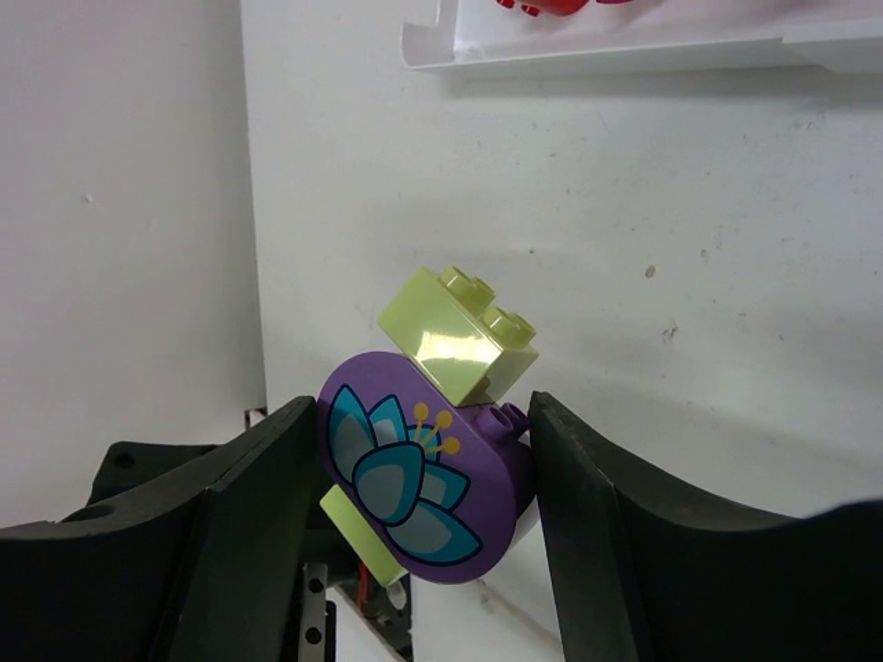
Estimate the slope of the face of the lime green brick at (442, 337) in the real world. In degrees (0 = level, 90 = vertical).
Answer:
35°
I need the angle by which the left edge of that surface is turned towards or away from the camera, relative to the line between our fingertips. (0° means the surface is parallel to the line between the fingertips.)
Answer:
22° away from the camera
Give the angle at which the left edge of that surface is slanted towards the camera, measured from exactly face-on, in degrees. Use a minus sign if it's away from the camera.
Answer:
-23
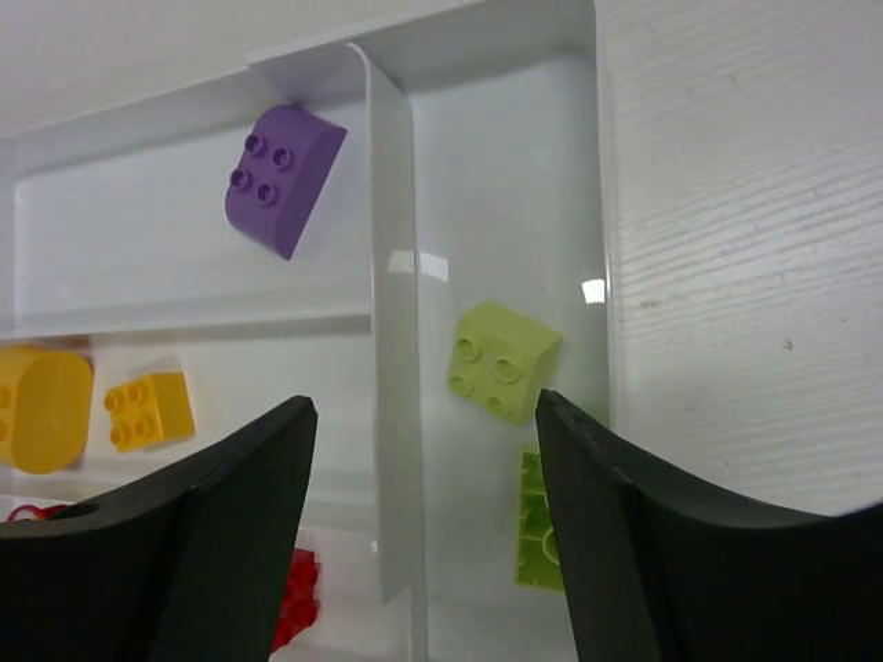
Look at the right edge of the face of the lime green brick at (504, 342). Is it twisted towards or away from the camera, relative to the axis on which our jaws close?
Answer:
Towards the camera
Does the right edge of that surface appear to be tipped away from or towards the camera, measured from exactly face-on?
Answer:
Towards the camera
